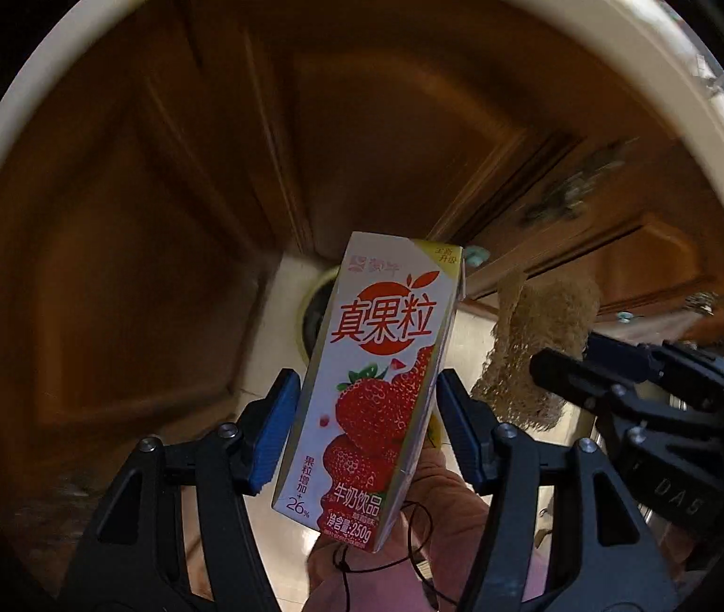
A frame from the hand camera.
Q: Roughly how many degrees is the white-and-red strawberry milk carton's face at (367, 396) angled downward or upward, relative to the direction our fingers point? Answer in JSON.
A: {"direction": "up", "degrees": 33}
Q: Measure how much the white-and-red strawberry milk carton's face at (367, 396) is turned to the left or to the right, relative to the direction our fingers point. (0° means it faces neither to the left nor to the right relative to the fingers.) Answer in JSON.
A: {"direction": "left", "degrees": 14}
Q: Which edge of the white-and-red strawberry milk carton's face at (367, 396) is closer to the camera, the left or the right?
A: The right edge
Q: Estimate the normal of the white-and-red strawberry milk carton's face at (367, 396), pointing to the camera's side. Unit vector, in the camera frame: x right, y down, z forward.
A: (-0.22, -0.29, -0.93)
